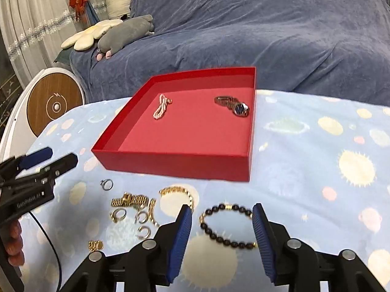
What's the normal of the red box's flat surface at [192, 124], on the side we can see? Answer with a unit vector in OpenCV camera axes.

[-0.24, -0.68, -0.69]

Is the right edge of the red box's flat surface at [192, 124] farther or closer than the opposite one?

Closer.

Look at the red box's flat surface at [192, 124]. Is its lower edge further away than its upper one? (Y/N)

N

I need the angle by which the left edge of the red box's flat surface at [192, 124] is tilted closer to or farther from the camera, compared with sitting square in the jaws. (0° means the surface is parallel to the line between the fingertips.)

Farther by 8°.

